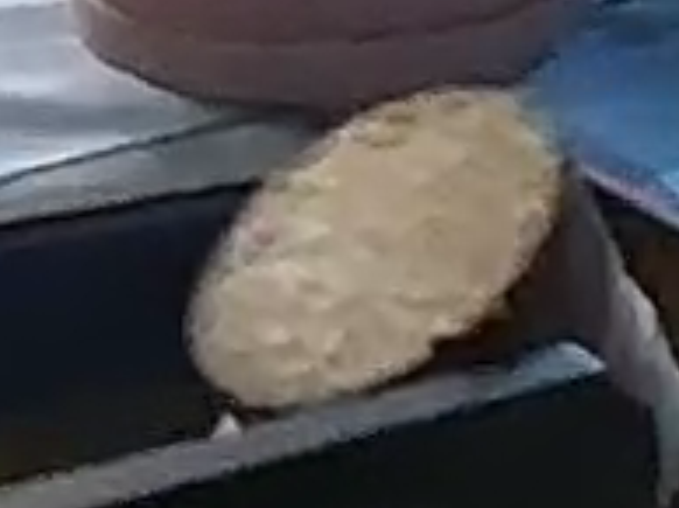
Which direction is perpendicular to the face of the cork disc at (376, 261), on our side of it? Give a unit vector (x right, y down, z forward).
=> [-0.47, -0.68, -0.56]
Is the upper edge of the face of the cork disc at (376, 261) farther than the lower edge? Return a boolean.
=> True
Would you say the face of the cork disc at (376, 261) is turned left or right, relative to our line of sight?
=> Left.
